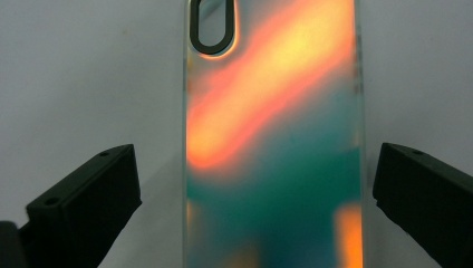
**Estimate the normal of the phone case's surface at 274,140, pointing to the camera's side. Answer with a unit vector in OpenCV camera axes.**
(-0.14, -0.08, -0.99)

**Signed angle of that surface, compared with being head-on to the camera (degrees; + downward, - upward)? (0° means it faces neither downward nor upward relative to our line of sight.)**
-3

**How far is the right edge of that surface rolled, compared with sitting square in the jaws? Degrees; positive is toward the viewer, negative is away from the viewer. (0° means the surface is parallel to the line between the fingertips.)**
8

